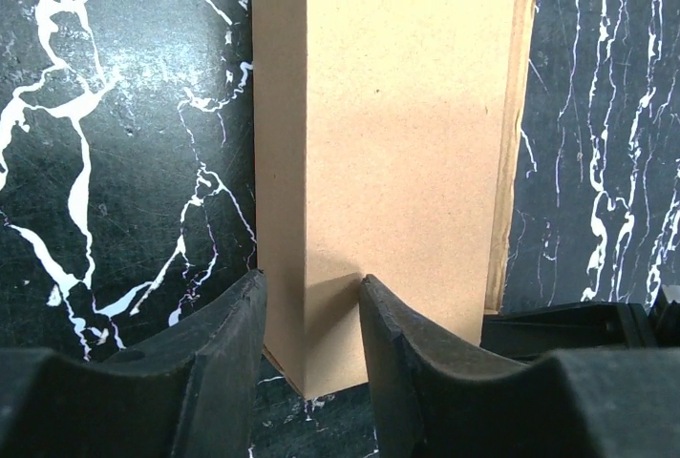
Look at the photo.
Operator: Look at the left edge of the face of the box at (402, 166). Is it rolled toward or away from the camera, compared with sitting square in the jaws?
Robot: Toward the camera
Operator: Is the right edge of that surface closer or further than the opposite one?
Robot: Further
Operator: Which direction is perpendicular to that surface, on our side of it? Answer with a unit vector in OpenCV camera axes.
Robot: (0.51, 0.18, -0.84)
